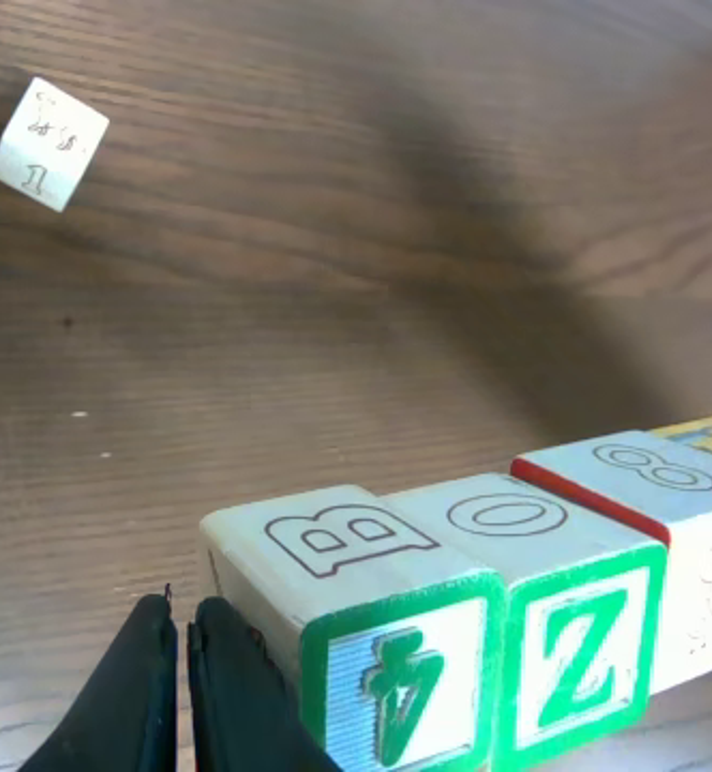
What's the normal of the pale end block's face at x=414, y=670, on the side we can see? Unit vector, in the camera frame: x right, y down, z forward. [0.54, 0.17, -0.82]
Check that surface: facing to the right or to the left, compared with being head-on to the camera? right
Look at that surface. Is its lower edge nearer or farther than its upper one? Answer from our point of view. farther
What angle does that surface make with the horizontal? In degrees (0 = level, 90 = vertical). 22 deg
